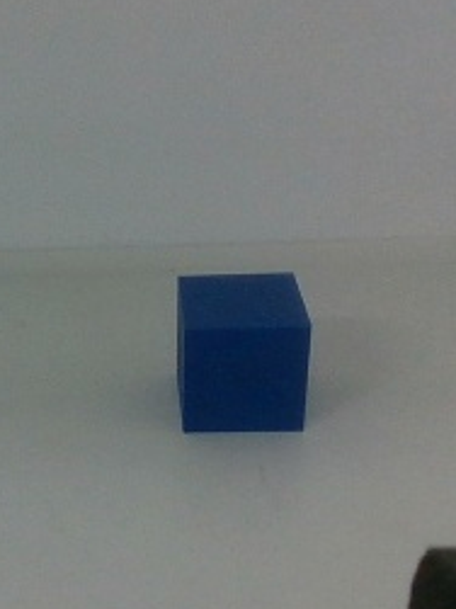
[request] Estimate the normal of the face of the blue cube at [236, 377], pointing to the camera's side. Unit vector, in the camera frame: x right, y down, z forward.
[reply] [0.12, 0.51, -0.85]
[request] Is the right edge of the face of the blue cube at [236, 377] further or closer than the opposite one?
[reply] further
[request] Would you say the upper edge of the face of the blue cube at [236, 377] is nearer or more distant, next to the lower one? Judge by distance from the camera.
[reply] nearer
